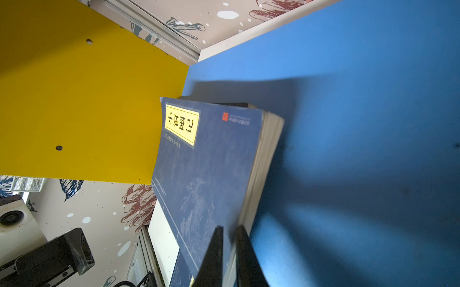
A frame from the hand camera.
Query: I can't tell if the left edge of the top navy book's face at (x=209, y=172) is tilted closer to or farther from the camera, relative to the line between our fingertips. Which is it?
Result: Farther from the camera
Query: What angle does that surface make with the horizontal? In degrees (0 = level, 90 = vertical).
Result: 5 degrees
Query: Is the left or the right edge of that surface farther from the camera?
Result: The left edge
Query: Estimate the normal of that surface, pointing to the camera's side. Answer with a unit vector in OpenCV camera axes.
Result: [-0.79, -0.12, -0.60]
